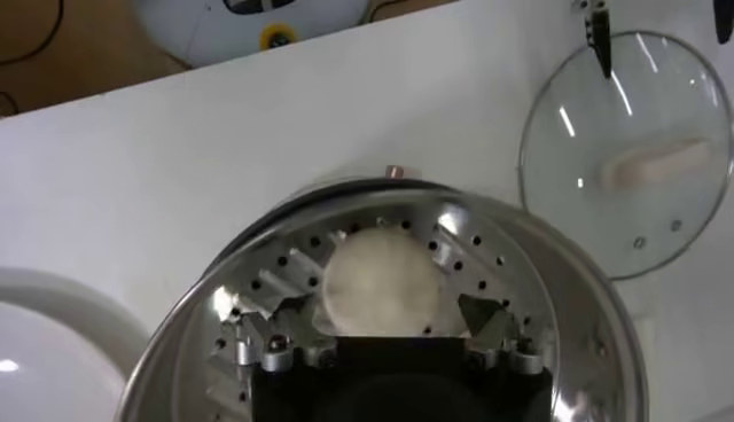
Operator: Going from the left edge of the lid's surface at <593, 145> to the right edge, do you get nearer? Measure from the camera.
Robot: no
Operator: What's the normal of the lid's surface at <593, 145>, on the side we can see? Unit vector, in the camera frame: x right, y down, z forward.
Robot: (0.16, 0.14, -0.98)
